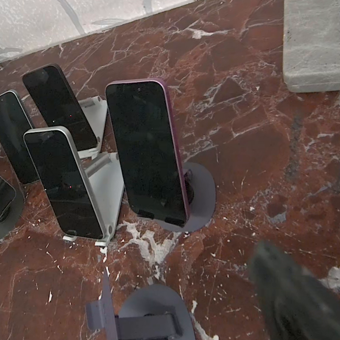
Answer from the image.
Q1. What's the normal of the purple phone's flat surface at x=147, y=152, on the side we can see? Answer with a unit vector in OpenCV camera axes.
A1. x=-0.42, y=0.48, z=-0.77

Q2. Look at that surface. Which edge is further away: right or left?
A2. the left edge

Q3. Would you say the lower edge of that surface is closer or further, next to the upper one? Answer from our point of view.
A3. further

